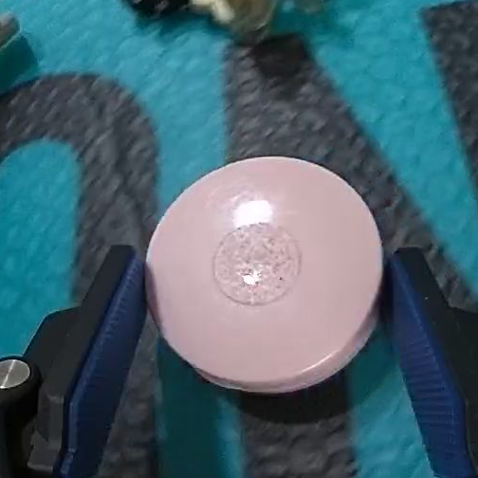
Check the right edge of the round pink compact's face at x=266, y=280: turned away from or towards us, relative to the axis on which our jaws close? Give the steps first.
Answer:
Normal (right, down, forward): x=-0.24, y=-0.35, z=-0.90
Line between the fingertips: x=1.00, y=0.01, z=-0.04
Result: towards
